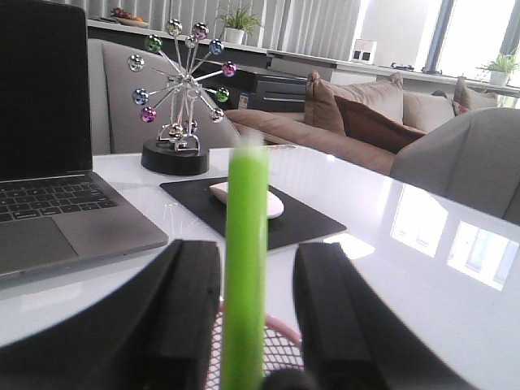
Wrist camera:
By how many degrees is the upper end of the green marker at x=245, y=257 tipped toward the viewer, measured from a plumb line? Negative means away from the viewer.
-23
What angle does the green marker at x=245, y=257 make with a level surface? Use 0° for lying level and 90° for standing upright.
66 degrees
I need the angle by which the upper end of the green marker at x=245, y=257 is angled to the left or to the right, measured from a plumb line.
9 degrees to the left
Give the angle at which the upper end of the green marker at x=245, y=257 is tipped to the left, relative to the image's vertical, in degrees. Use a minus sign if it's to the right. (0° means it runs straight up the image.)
-2
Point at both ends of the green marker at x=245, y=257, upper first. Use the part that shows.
x=249, y=140 and x=241, y=389
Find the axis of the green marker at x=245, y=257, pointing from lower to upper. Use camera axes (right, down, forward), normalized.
x=0.03, y=-1.00, z=0.04
